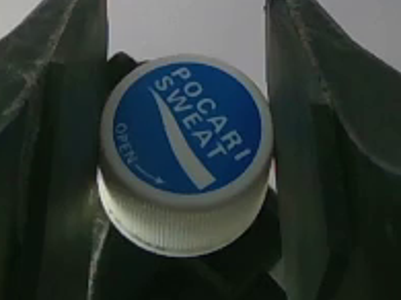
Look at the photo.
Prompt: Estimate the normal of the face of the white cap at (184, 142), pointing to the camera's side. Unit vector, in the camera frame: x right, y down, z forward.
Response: x=0.02, y=-0.45, z=-0.89

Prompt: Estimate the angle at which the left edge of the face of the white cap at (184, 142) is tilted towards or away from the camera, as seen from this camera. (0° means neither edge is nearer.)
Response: 0°.

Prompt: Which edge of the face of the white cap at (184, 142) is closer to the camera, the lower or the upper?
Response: The lower edge.

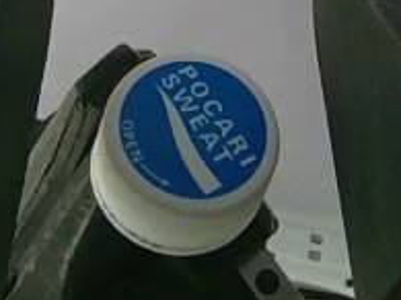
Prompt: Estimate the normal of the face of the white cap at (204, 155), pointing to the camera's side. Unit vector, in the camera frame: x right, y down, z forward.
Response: x=0.16, y=-0.42, z=-0.89

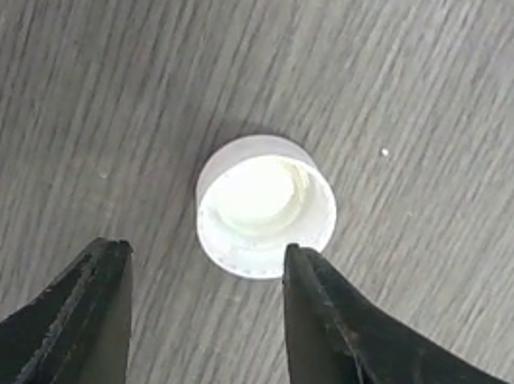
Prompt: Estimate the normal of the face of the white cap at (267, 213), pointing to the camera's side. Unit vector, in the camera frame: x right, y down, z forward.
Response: x=0.11, y=0.28, z=-0.95

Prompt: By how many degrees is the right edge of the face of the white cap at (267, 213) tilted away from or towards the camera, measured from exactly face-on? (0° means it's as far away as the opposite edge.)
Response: Away from the camera by 8°.

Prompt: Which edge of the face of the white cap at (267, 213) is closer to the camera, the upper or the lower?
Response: The upper edge.

